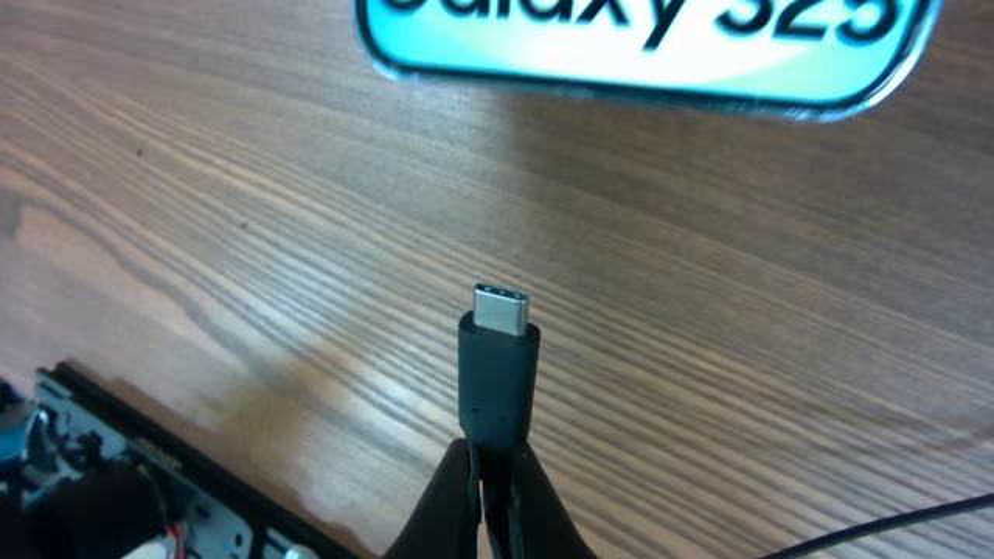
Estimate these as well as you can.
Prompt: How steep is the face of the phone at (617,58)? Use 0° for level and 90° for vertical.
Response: 14°.

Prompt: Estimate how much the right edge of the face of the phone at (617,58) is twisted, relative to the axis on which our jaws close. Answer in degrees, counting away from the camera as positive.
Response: -13

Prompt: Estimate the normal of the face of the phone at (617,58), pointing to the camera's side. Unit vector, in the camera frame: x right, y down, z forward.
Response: (-0.23, 0.37, -0.90)

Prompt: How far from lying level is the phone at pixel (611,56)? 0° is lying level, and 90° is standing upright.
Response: 8°.

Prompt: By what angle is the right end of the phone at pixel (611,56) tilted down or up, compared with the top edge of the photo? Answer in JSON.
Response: {"direction": "down", "degrees": 3}

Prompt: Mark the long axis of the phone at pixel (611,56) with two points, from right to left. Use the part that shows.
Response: (914,74) and (358,43)

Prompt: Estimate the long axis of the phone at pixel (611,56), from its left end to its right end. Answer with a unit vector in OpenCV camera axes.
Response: (0.97, 0.14, -0.19)

